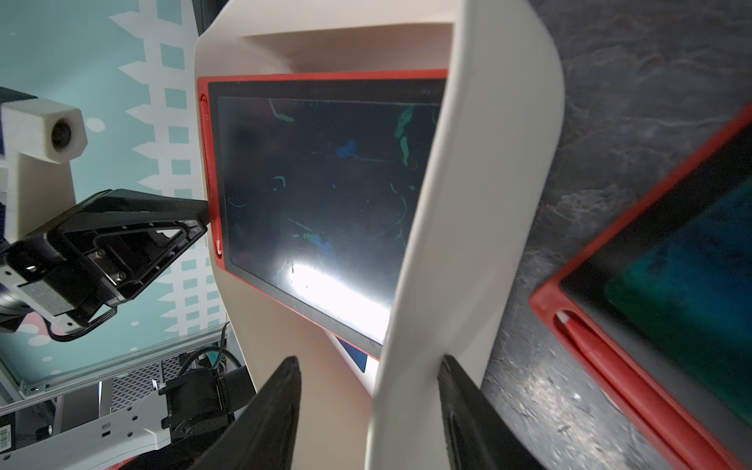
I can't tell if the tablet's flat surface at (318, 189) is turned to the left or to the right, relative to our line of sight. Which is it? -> to the left
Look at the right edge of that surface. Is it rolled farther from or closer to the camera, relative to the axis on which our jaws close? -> closer to the camera
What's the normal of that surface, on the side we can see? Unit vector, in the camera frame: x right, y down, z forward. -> [-0.55, 0.17, -0.82]
